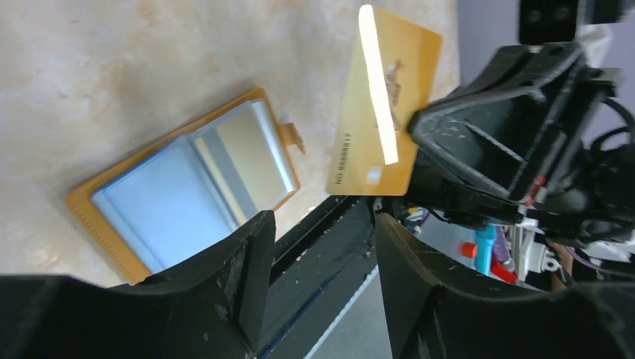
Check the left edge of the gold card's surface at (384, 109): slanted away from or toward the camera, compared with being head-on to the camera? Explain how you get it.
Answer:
Normal (right, down, forward): x=0.49, y=0.29, z=-0.82
Result: toward the camera
